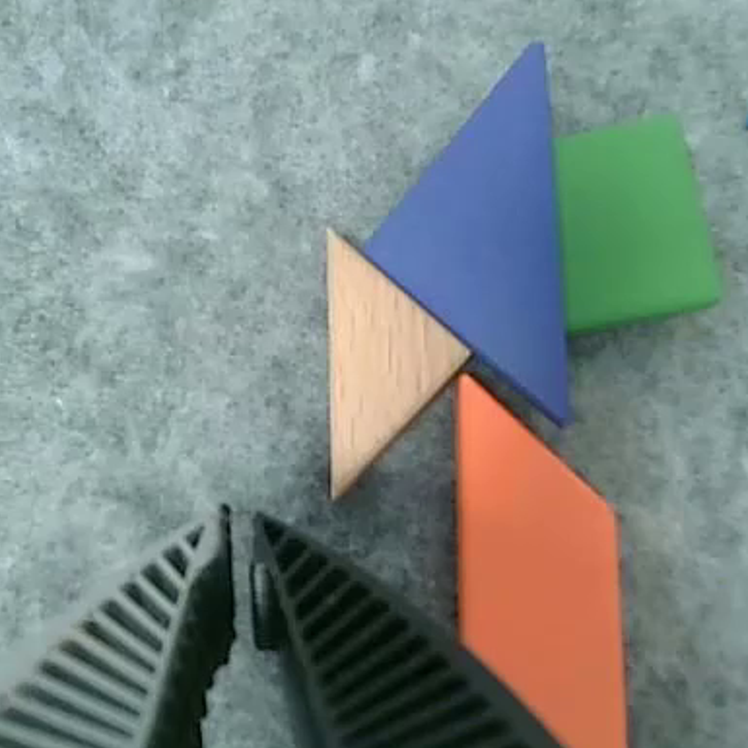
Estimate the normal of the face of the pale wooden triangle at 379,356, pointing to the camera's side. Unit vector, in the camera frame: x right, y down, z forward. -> [0.10, -0.20, -0.98]
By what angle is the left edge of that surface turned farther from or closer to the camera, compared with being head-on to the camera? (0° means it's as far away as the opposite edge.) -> 6° closer
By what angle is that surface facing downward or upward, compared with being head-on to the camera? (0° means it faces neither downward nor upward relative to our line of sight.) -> 12° up
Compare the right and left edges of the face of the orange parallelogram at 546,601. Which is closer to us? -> Left
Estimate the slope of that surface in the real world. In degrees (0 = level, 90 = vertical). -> 2°
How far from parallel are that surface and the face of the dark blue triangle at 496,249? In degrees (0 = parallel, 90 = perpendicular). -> 15°
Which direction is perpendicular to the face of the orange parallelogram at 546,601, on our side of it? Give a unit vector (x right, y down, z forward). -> [0.15, -0.25, -0.96]
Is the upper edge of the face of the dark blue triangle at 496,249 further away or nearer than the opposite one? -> Further away
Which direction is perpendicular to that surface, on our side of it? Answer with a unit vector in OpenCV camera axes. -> [-0.05, -0.08, -1.00]
